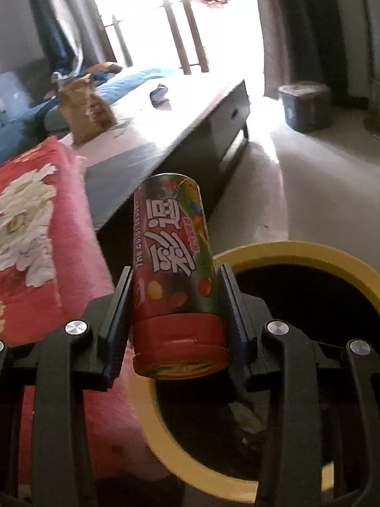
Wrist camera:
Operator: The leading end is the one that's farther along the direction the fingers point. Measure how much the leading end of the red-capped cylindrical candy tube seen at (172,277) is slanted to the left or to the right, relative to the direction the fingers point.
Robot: 4° left
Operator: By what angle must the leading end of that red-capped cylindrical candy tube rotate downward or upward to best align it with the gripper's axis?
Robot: Turn it 33° down
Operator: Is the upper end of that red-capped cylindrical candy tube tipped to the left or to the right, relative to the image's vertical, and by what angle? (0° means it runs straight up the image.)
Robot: 4° left
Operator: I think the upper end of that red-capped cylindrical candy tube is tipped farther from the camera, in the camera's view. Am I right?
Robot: Yes
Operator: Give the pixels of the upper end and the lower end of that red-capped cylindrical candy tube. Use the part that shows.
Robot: (166,173) and (179,379)
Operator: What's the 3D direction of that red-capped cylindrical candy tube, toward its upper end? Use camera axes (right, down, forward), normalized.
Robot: (-0.09, -0.83, 0.55)
